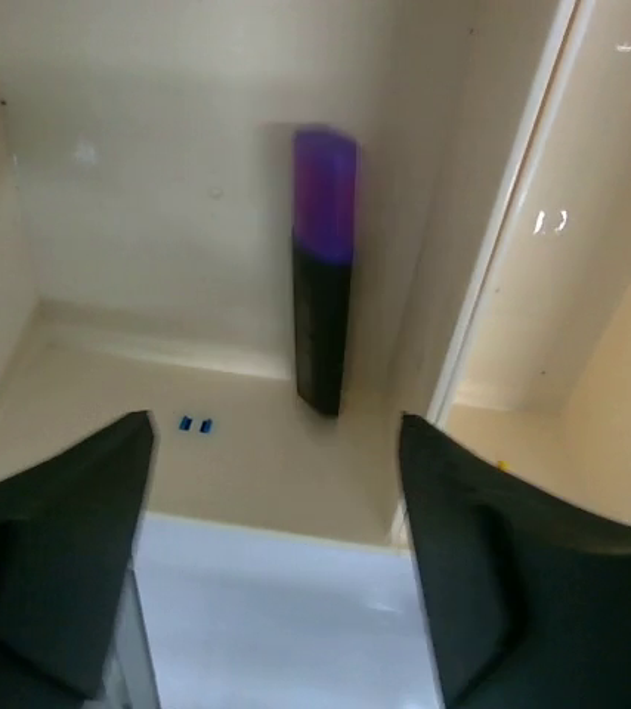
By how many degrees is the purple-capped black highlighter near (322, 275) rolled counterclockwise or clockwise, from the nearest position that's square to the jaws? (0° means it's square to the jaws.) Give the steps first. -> Ends: upper (324, 127); lower (319, 415)
Axis, lower to upper (right, down, forward): (0.01, -0.85, -0.52)
Fingers: (-0.03, -0.76, 0.64)
Result: 0°
